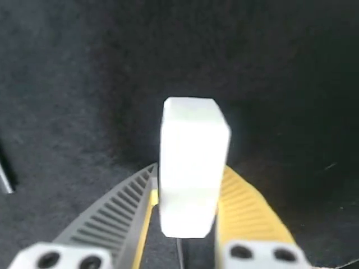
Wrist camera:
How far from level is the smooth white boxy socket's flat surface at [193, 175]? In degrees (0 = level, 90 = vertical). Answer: 2°.
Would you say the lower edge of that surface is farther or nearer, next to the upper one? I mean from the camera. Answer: Farther.
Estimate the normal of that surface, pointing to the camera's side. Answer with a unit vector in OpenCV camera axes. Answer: (0.01, 0.52, -0.86)
